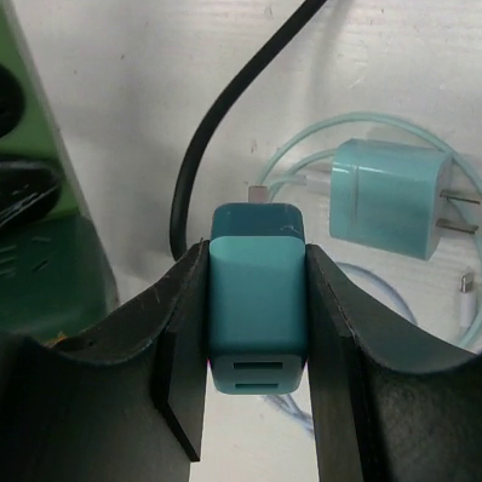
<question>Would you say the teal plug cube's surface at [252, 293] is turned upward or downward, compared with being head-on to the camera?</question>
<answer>upward</answer>
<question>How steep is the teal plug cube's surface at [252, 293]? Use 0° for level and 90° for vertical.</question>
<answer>49°</answer>
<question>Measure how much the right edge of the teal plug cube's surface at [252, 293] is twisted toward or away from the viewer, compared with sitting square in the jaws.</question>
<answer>away from the viewer by 2°</answer>
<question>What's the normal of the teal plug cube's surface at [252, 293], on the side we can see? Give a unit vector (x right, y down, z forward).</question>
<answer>[-0.01, -0.32, -0.95]</answer>
